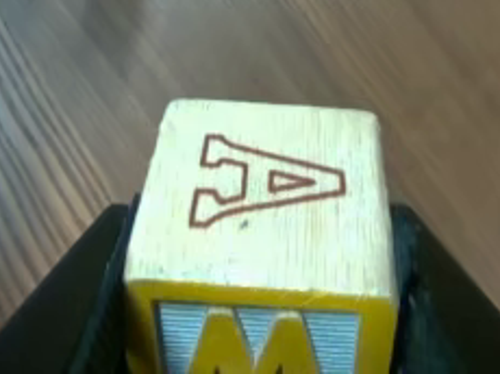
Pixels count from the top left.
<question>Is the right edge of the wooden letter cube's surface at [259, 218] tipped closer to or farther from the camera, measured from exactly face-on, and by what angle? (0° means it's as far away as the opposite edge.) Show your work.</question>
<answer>Normal (right, down, forward): x=-0.01, y=-0.63, z=-0.78
Result: 0°</answer>
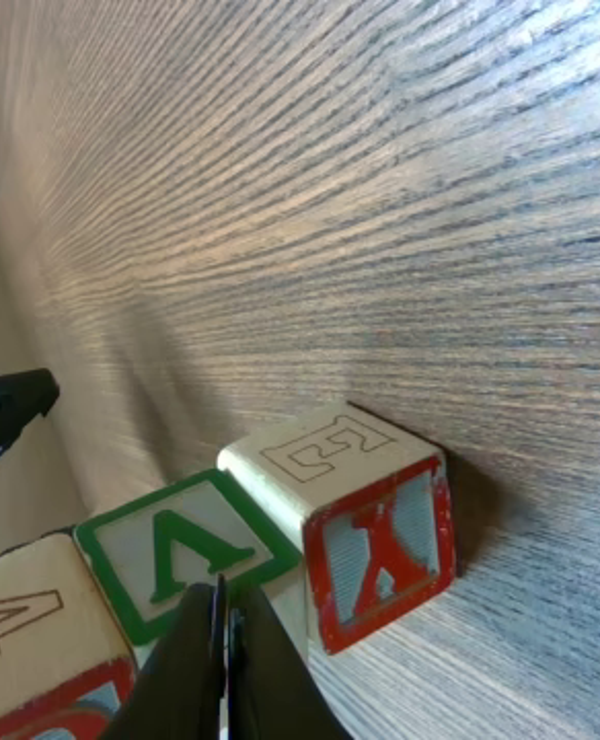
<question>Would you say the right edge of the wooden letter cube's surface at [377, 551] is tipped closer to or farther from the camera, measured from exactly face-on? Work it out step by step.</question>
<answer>Normal (right, down, forward): x=0.52, y=0.23, z=-0.82
Result: farther</answer>
